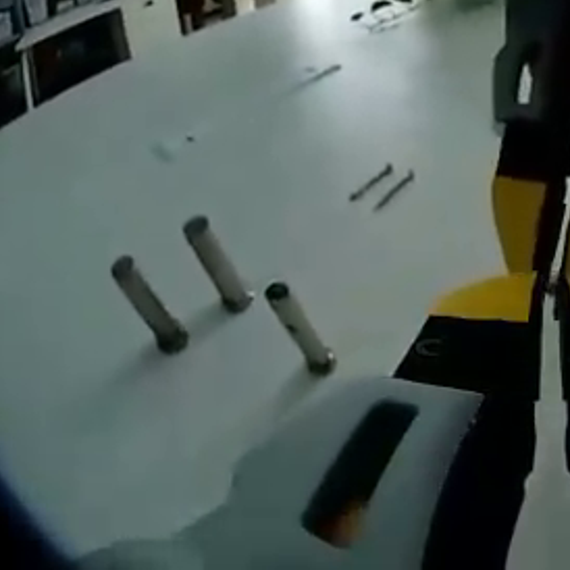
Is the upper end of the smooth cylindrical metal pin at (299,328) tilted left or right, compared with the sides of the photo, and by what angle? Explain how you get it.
Ends: upper (272,284); lower (329,371)
Result: 33 degrees left

